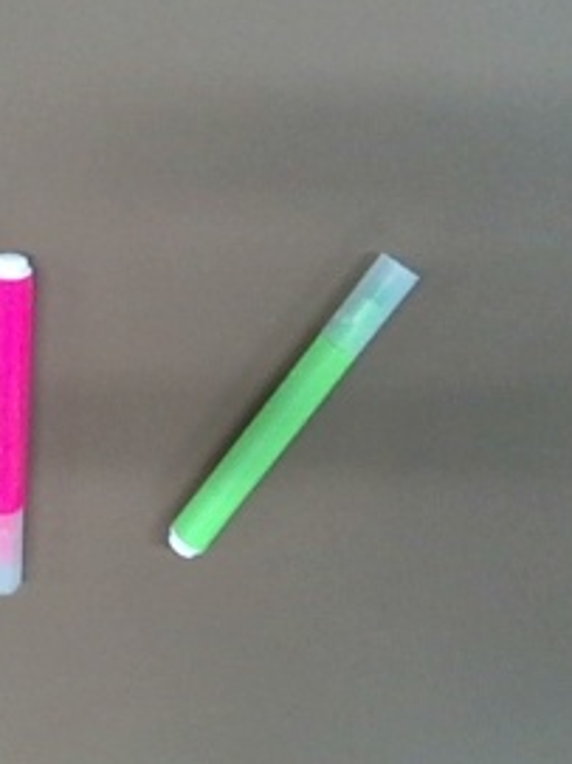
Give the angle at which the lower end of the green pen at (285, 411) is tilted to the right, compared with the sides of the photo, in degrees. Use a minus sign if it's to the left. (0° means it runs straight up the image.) -38
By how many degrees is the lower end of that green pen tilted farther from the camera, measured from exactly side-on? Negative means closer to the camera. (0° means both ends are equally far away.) 12
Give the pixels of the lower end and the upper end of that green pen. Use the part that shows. (175, 553) and (400, 261)
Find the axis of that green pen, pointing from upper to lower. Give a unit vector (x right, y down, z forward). x=-0.58, y=0.79, z=0.18
